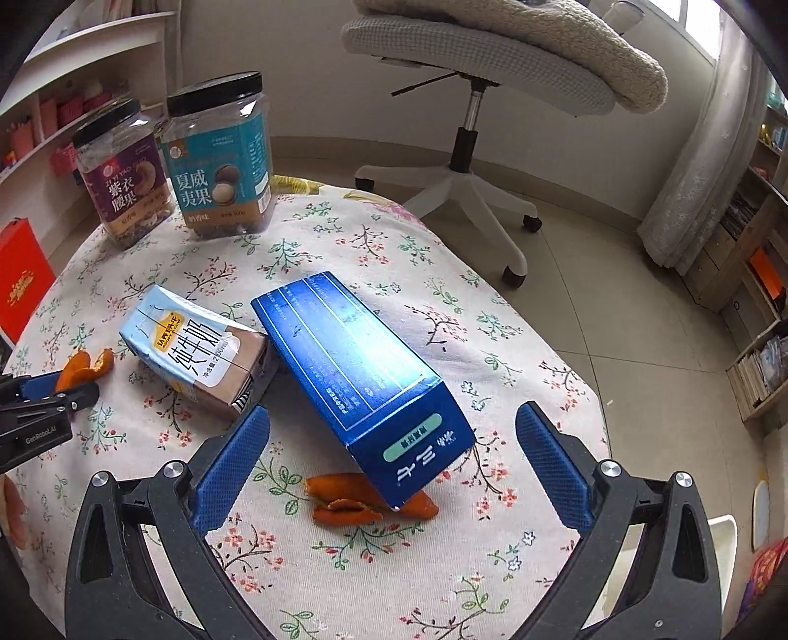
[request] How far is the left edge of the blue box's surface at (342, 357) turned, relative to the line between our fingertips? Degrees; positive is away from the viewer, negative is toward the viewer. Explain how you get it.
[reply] Normal (right, down, forward): (0.02, -0.67, -0.74)
Line between the fingertips: (1.00, 0.00, 0.00)
Result: -1
